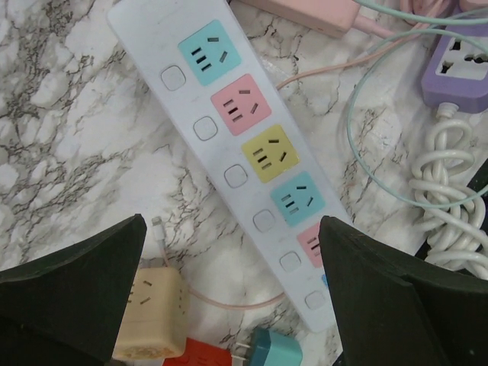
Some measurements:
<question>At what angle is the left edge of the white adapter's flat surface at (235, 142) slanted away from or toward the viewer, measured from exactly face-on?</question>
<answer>0°</answer>
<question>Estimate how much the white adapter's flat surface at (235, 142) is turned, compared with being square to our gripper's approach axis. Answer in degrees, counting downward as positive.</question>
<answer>-39</answer>
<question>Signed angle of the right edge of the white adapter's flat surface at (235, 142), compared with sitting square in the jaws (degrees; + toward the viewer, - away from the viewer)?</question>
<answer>-2</answer>
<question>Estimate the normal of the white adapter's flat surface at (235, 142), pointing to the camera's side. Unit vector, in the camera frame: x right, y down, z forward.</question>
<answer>x=0.03, y=0.17, z=-0.98</answer>
